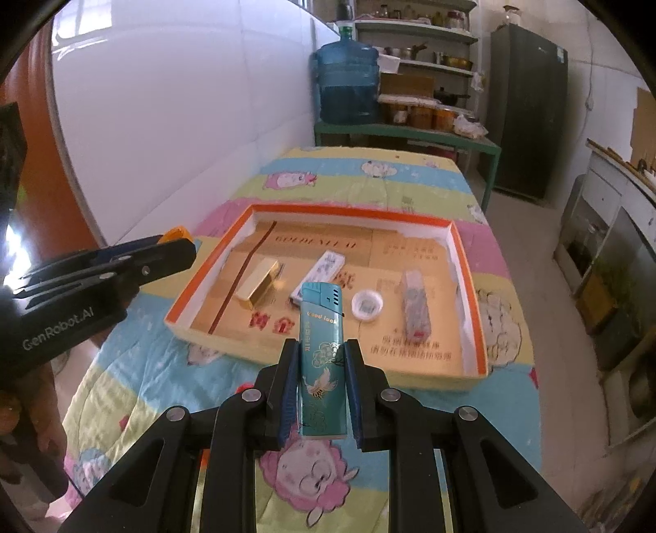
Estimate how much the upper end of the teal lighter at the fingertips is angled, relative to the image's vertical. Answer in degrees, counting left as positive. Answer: 1
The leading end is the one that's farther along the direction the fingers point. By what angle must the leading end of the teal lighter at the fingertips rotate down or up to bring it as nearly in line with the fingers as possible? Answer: Turn it down by 42°
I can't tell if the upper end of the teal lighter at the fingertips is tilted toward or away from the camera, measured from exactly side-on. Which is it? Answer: Away from the camera
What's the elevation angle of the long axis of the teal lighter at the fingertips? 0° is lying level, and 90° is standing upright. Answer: 11°
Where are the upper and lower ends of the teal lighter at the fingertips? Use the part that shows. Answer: [321, 282] and [323, 438]
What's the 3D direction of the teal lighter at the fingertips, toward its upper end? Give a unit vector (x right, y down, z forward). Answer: x=-0.02, y=-0.80, z=0.60
